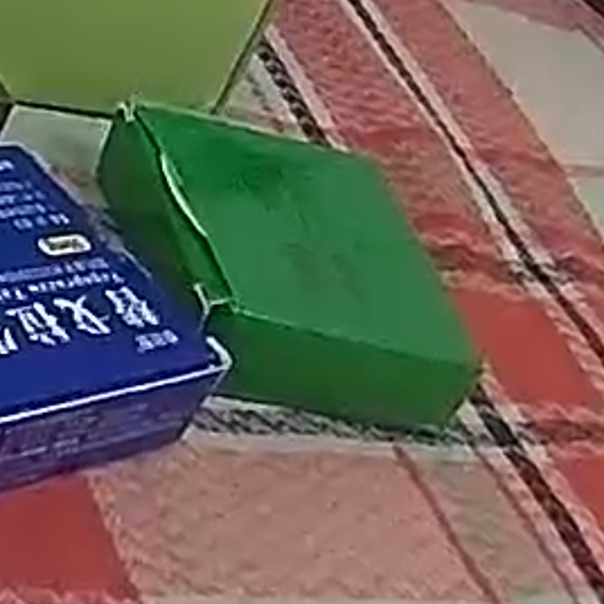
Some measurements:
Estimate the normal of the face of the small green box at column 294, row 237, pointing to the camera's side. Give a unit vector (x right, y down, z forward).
x=0.51, y=-0.70, z=-0.49
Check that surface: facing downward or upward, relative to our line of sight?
Up.
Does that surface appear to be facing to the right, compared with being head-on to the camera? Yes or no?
Yes.
